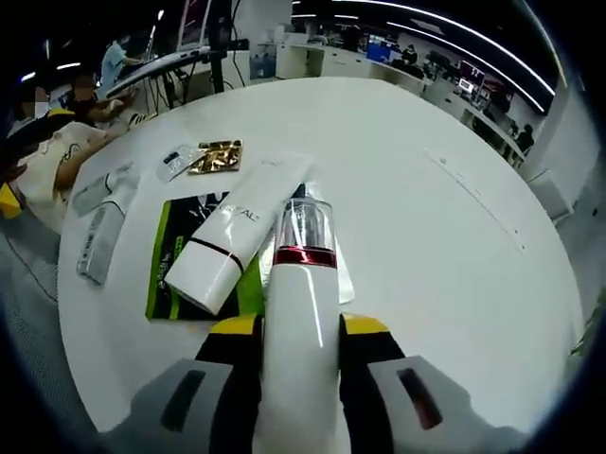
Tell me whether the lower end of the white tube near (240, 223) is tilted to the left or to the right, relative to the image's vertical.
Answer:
left
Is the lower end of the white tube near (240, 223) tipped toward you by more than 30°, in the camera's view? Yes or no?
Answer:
yes
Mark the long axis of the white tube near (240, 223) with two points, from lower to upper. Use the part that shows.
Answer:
(189, 300) and (298, 150)
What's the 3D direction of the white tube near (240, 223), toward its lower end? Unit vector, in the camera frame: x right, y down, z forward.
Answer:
(-0.29, 0.67, -0.68)
